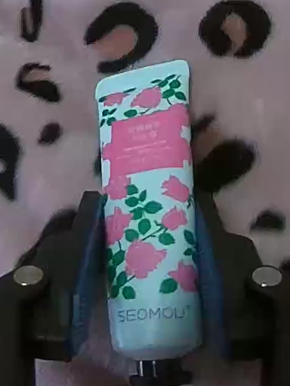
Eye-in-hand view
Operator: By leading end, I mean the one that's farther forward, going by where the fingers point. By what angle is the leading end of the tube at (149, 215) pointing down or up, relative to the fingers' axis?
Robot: Up by 35°.
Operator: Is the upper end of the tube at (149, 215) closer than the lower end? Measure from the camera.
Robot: No.
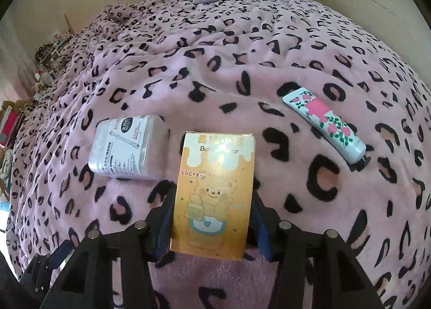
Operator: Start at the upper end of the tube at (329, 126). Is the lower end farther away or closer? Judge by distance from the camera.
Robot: Closer.
